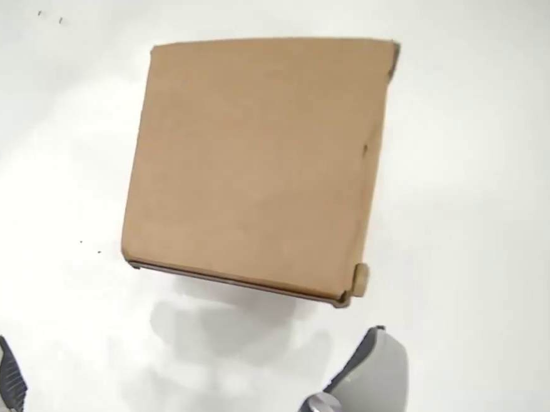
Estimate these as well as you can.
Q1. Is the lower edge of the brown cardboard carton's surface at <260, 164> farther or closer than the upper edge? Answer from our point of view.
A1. closer

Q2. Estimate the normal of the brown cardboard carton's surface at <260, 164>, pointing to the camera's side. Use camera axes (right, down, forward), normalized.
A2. x=0.02, y=-0.28, z=-0.96

